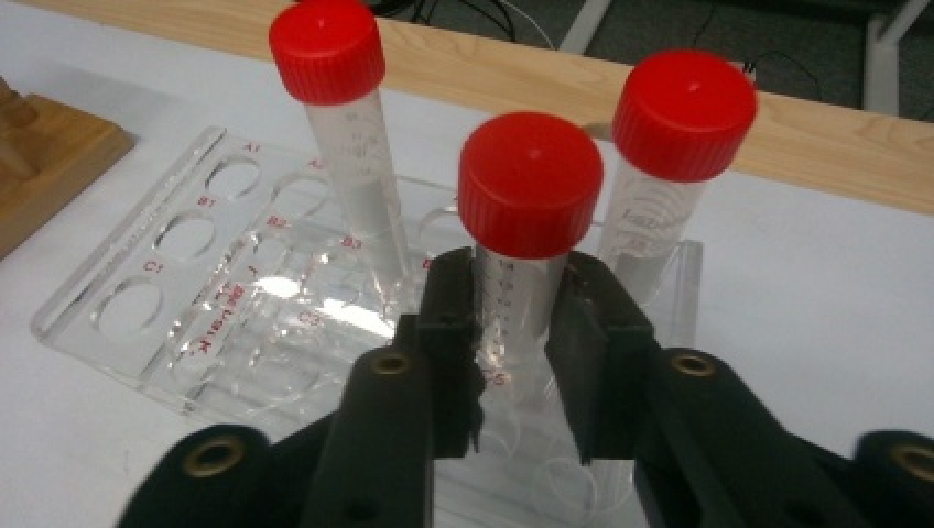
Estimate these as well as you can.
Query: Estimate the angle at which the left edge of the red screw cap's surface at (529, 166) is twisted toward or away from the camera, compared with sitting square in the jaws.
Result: Toward by 1 degree.
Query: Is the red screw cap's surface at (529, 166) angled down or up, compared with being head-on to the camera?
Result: Up.
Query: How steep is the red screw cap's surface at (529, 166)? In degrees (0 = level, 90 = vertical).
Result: 5 degrees.
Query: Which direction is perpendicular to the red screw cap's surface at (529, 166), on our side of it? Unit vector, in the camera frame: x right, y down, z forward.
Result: x=0.03, y=-0.49, z=-0.87
